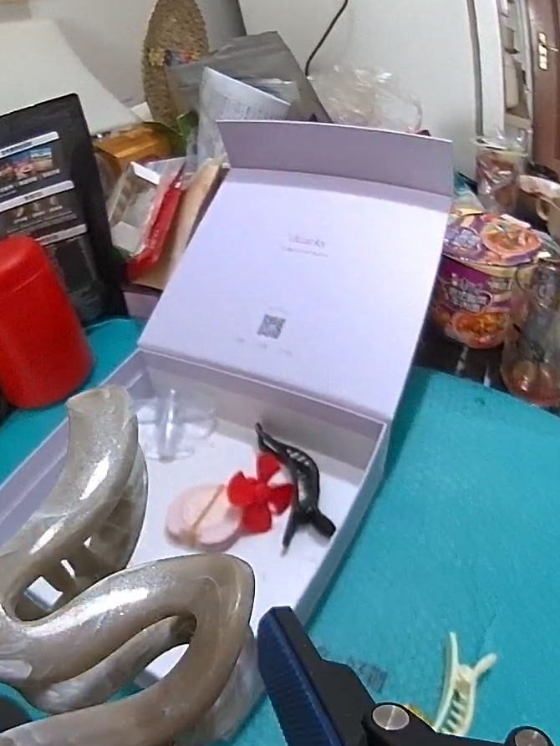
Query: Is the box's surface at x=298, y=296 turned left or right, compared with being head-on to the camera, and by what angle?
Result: 14° left
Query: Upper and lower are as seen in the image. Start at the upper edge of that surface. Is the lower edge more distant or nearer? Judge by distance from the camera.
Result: nearer
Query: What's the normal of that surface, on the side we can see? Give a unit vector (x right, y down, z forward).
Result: [-0.22, -0.44, -0.87]
